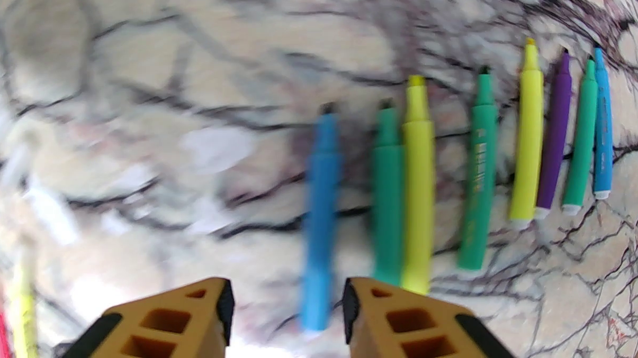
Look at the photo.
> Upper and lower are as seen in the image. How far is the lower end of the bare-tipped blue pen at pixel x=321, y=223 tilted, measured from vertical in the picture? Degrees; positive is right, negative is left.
-4
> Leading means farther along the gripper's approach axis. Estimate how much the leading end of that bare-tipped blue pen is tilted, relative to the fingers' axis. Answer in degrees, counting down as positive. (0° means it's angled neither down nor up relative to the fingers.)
-47
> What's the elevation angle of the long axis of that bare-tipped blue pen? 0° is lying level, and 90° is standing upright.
1°.
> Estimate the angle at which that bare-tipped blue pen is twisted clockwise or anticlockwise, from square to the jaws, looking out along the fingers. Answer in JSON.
{"direction": "clockwise", "degrees": 5}
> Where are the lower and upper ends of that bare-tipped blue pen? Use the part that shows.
x=313, y=333 and x=327, y=109
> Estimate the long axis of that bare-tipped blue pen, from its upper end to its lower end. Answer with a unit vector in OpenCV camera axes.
[-0.05, 1.00, -0.04]
